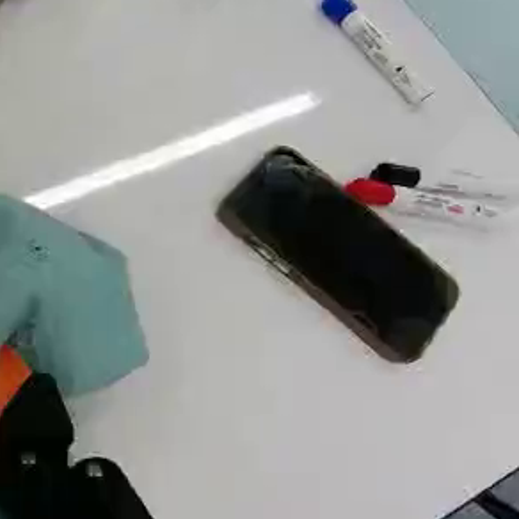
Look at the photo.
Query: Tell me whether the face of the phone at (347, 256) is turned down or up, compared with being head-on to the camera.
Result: Up
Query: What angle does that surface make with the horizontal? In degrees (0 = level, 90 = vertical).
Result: 1 degree
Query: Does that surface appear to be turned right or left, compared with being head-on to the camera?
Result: Right
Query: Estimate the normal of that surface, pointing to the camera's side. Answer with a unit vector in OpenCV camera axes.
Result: (0.52, -0.32, -0.79)
